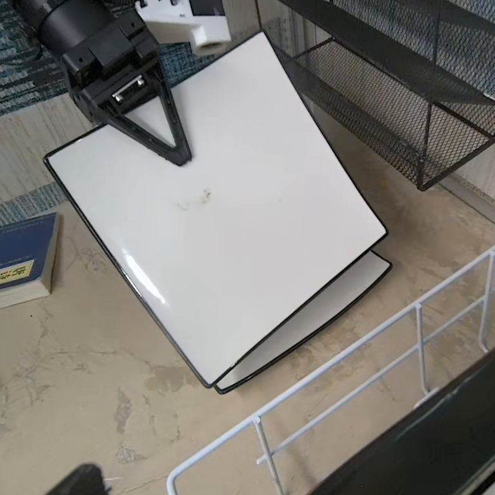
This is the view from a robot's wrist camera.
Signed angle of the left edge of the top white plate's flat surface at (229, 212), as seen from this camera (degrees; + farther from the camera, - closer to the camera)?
-8
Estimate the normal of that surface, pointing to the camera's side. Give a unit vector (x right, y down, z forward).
x=0.17, y=-0.05, z=-0.98
